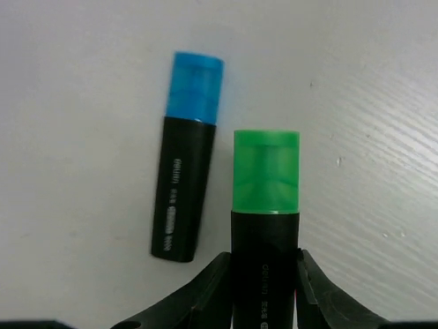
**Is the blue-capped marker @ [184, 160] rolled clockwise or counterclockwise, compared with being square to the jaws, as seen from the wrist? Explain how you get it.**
Ends: upper [198, 53]; lower [172, 260]
Axis, lower to upper (right, down, forward): [0.15, -0.99, -0.02]
Fingers: [0.11, -0.67, 0.73]
Result: Clockwise

